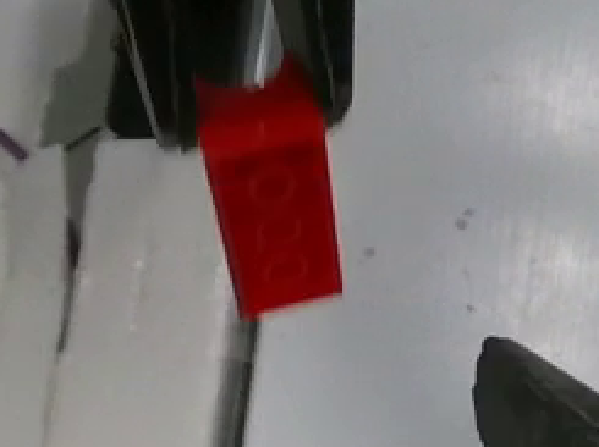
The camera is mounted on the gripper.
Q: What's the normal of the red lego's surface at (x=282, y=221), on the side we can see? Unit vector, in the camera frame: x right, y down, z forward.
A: x=0.21, y=0.66, z=-0.72
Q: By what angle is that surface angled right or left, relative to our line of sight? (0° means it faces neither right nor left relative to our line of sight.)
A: 15° right.
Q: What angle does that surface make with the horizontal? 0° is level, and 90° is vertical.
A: 70°.
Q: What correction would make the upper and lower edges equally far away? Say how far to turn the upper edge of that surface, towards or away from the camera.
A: Turn it 42° away from the camera.
